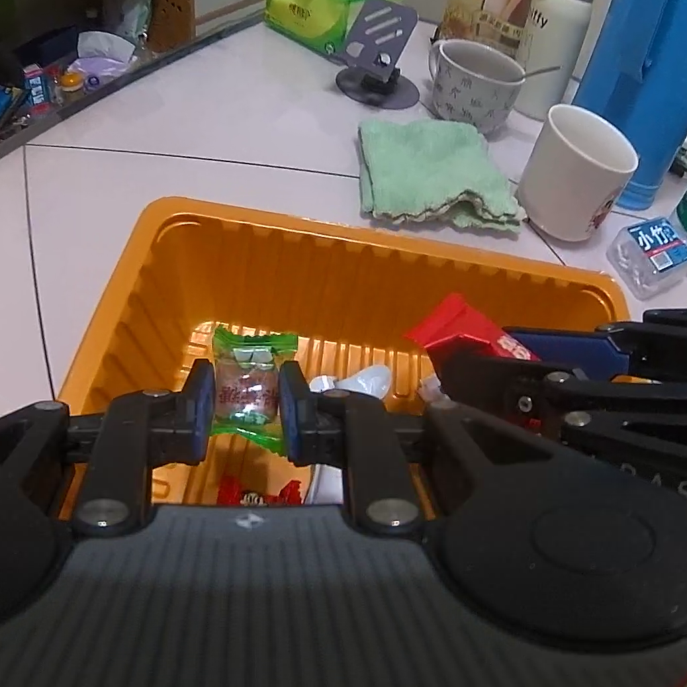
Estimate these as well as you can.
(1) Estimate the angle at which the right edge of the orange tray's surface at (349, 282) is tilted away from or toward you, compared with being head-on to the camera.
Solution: 0 deg
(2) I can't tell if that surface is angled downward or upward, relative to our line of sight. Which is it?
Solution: down
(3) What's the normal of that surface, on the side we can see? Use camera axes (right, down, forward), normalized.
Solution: [-0.02, 0.68, -0.73]
